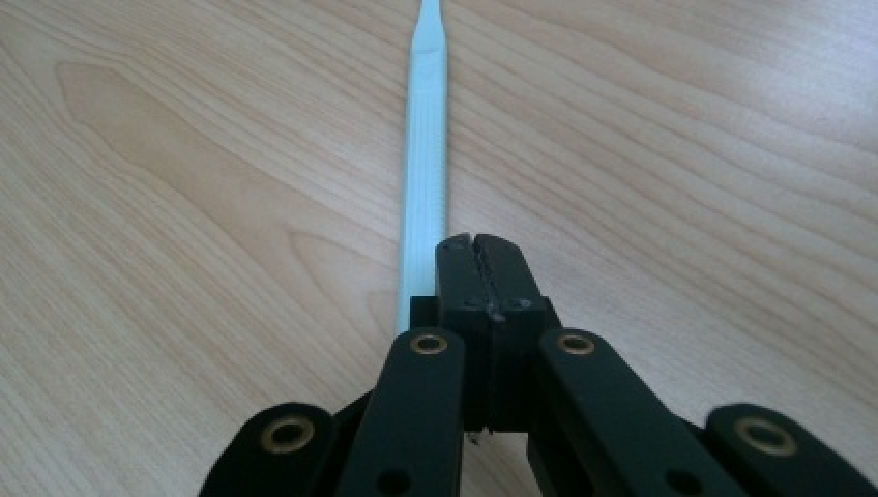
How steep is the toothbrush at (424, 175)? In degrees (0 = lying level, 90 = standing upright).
1 deg.

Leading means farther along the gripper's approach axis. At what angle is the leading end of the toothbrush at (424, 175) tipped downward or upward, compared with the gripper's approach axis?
49 deg up.

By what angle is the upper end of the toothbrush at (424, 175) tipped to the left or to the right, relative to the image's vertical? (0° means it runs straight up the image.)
3 deg right.

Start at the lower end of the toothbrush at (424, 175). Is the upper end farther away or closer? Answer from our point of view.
Farther away.

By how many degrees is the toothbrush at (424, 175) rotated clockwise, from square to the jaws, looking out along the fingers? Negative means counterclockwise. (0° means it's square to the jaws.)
3

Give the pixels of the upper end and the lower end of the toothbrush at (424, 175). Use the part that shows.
(434, 0) and (415, 333)

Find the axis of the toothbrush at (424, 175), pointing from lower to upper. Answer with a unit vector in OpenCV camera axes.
(0.04, -0.92, 0.39)

